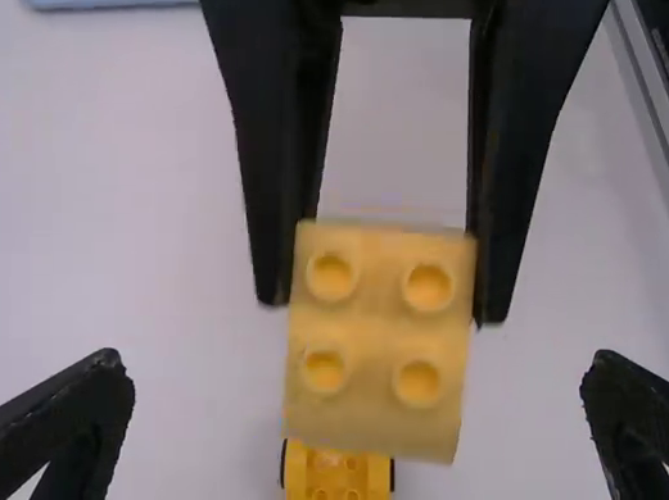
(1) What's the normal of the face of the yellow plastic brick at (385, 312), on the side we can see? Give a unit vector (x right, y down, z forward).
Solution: [-0.17, 0.14, -0.98]
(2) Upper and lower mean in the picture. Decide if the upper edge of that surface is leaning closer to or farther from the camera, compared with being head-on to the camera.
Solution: Closer.
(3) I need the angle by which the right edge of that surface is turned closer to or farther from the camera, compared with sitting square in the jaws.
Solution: Closer by 8 degrees.
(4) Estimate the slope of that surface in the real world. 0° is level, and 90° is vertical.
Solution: 29 degrees.
